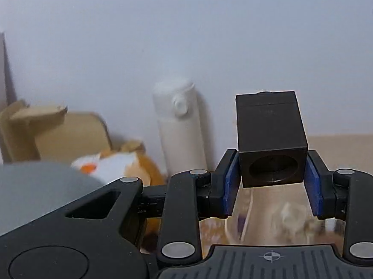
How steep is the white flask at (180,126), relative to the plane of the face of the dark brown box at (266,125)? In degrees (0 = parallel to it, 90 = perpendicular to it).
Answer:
74 degrees
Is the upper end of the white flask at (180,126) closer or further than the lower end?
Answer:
closer
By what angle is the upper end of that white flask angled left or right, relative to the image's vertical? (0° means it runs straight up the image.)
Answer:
left by 11 degrees
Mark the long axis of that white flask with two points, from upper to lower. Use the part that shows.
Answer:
(171,77) and (190,173)
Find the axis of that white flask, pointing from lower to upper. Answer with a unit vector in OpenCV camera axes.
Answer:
x=-0.17, y=-0.86, z=-0.48
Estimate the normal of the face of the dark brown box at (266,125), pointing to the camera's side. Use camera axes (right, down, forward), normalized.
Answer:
x=-0.18, y=-0.69, z=-0.70
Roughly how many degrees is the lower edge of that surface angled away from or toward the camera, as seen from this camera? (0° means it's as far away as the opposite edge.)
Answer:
toward by 46 degrees
